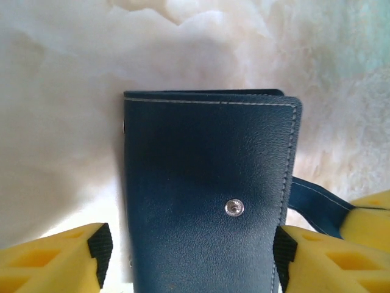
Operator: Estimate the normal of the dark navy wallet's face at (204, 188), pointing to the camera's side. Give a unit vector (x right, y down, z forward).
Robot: (-0.01, 0.25, -0.97)
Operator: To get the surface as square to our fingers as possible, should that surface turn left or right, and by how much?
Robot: Turn it 1 degree right
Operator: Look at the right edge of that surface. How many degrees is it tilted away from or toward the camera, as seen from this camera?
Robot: 2 degrees away
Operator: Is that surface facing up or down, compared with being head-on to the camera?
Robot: Down
